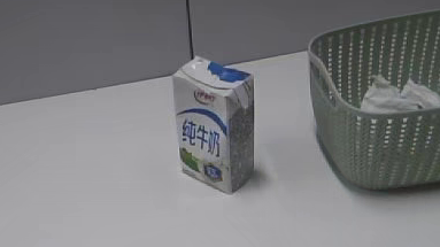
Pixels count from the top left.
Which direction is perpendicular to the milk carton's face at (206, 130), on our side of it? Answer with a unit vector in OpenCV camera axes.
x=-0.61, y=0.49, z=-0.62
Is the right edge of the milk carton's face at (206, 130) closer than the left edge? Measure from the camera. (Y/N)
Y
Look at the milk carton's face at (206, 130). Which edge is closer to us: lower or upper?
Upper.
